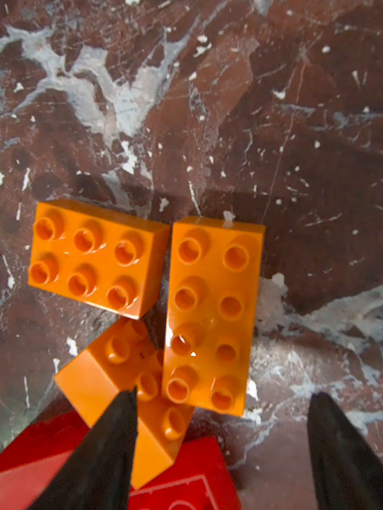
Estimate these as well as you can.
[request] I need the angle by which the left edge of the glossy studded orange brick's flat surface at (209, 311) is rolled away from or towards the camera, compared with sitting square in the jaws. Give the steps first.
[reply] Normal (right, down, forward): [-0.27, 0.23, -0.93]
Line between the fingertips: [1.00, 0.00, -0.07]
Result: away from the camera by 12 degrees
